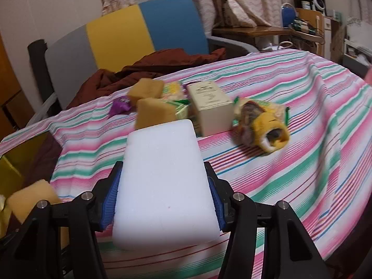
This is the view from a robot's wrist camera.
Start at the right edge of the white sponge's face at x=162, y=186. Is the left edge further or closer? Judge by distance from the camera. further
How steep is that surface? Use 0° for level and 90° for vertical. 4°
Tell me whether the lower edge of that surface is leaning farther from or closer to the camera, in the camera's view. closer
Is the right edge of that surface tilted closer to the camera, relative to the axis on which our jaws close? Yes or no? yes
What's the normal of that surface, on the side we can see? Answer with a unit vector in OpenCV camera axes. x=-0.09, y=-0.73, z=-0.68
